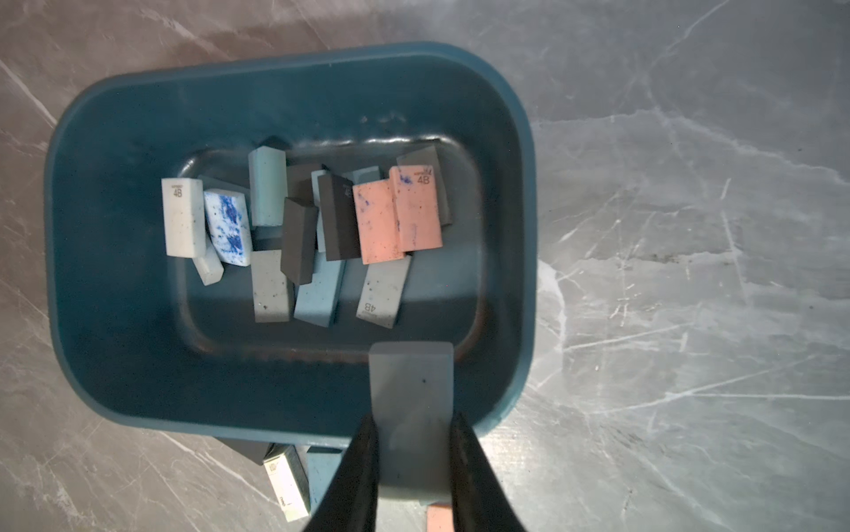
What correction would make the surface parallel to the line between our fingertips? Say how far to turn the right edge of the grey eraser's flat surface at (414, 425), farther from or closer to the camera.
Turn it 2 degrees farther from the camera
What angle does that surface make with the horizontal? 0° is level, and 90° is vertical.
12 degrees
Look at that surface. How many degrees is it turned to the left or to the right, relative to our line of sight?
2 degrees left
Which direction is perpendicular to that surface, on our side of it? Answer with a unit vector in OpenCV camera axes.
(0.00, -0.13, -0.99)
